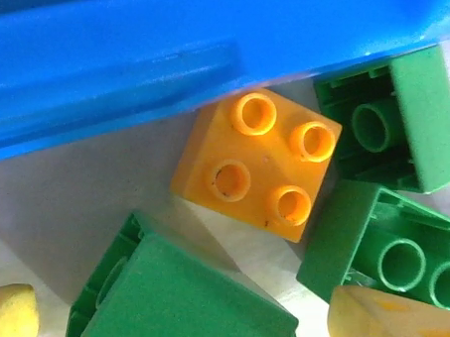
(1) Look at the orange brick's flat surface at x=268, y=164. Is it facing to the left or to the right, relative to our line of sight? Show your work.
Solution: Normal (right, down, forward): x=0.31, y=0.08, z=-0.95
Result: to the right
